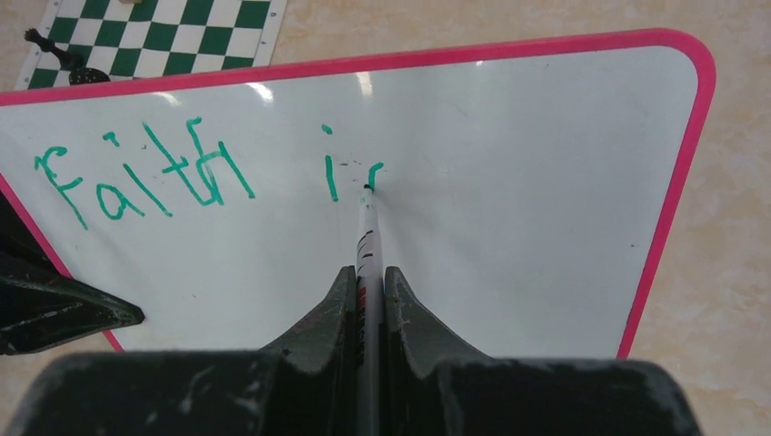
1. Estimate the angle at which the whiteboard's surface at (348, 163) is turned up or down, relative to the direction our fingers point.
Up by 15 deg.
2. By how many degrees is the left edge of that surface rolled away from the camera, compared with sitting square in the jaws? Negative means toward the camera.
7
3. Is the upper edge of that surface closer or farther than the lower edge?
Closer.
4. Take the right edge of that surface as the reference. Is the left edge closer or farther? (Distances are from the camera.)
Farther.
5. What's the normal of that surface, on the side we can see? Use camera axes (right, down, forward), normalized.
x=-0.12, y=0.56, z=-0.82
